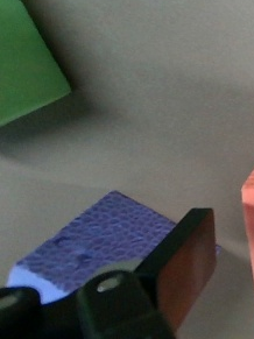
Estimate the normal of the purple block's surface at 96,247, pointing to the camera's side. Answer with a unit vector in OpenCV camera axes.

[0.28, -0.79, -0.55]

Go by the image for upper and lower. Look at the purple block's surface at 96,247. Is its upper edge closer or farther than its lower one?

Farther

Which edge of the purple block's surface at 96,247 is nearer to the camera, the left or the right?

Left

